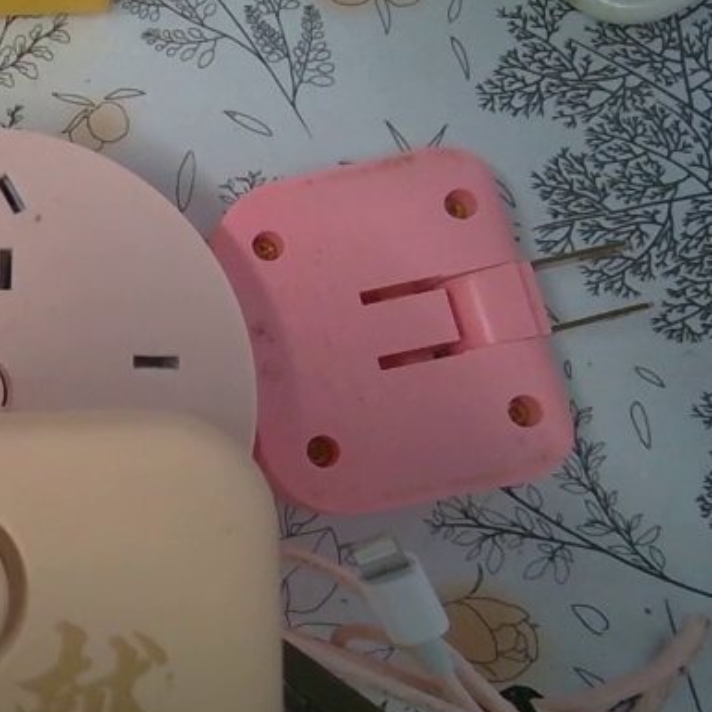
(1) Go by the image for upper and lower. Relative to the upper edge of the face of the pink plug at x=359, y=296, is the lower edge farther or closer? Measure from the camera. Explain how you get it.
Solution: Normal (right, down, forward): [0.34, -0.16, -0.93]
Result: closer
